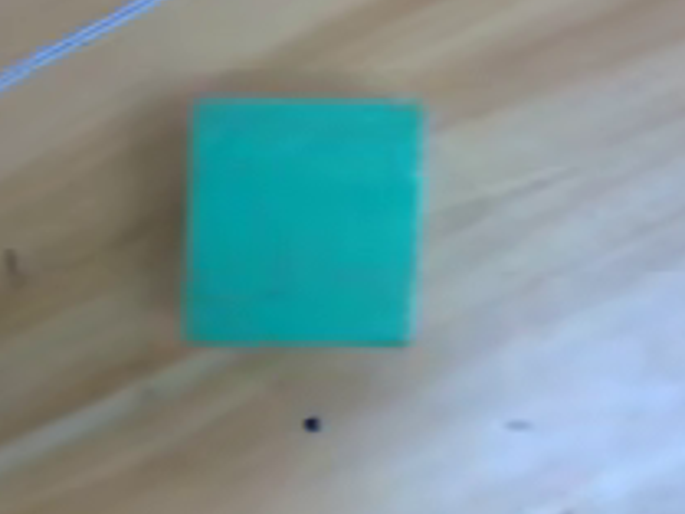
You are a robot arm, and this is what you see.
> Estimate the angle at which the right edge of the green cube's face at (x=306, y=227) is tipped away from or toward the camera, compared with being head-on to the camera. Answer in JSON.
{"direction": "away", "degrees": 1}
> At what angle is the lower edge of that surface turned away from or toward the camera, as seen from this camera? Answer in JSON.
{"direction": "none", "degrees": 0}
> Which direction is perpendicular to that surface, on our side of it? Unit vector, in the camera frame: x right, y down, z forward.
(0.05, 0.02, -1.00)
